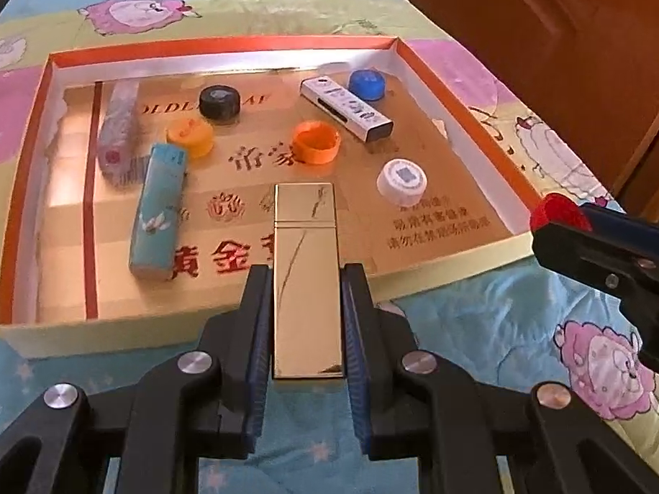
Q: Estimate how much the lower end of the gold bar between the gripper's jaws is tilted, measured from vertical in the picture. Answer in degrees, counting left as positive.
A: -1
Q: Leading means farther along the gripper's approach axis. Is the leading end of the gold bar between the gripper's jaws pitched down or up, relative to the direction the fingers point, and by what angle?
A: Up by 33 degrees
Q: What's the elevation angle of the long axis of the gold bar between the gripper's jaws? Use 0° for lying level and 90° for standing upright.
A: 7 degrees
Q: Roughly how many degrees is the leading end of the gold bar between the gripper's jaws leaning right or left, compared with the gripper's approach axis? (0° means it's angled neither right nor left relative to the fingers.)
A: Left by 1 degree
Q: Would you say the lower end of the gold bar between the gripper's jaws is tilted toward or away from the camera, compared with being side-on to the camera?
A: Toward
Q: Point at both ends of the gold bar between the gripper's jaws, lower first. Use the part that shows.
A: (307, 379) and (305, 183)
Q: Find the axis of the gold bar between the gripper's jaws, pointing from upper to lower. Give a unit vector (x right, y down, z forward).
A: [0.04, 0.86, -0.51]
